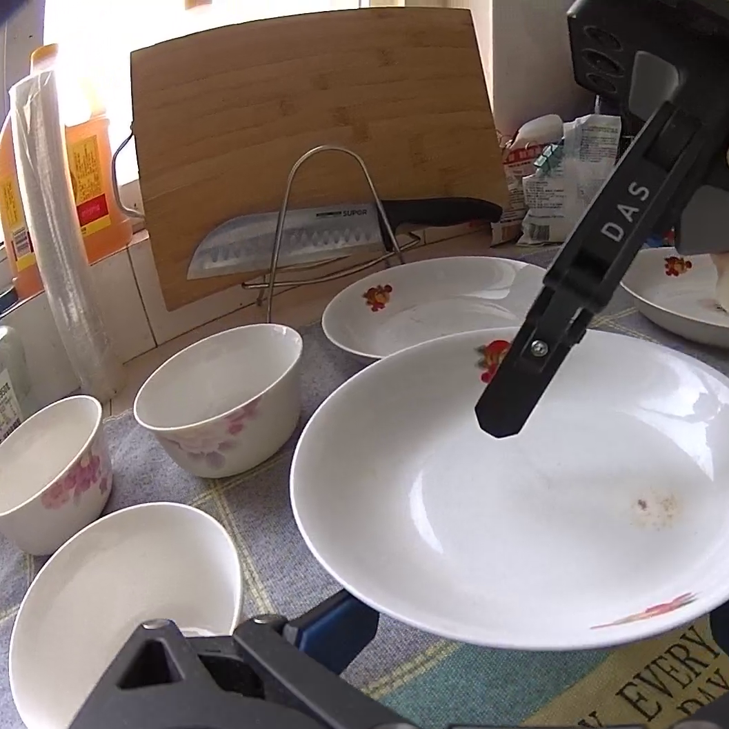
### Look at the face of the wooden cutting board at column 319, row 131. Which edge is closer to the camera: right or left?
left

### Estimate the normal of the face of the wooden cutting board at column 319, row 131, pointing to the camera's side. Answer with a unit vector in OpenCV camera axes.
(0.33, 0.06, -0.94)

